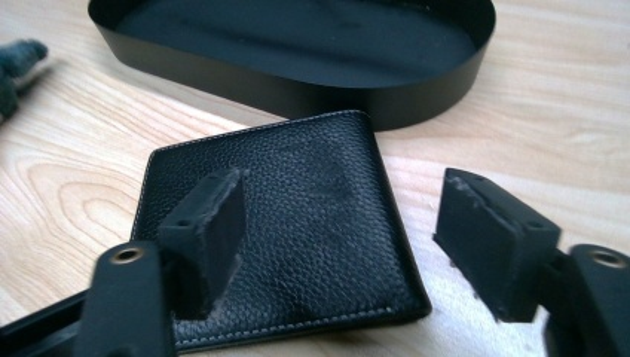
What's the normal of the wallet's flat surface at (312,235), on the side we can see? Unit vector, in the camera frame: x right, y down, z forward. x=-0.14, y=-0.54, z=-0.83
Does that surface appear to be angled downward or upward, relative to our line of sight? Upward.
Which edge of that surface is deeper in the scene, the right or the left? The left edge.
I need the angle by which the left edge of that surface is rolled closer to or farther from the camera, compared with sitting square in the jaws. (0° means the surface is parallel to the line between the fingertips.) Farther from the camera by 9 deg.
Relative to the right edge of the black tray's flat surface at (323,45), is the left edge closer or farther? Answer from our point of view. Farther.
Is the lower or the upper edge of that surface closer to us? The lower edge.
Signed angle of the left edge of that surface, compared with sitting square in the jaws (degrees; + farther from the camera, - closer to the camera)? 6
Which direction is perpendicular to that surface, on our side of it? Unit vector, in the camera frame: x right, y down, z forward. x=-0.09, y=-0.59, z=-0.80
